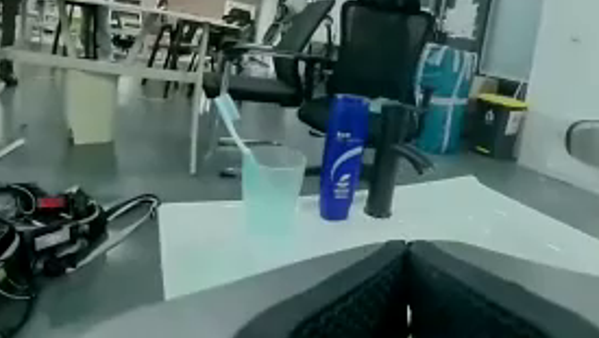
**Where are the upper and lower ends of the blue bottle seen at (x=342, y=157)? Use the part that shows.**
(x=352, y=96) and (x=333, y=220)

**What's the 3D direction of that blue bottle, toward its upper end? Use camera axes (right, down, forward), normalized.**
(0.11, -0.93, -0.35)

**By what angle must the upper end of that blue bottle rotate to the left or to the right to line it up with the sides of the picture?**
Turn it to the left by 9 deg.

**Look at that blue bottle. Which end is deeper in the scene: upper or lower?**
The lower end.

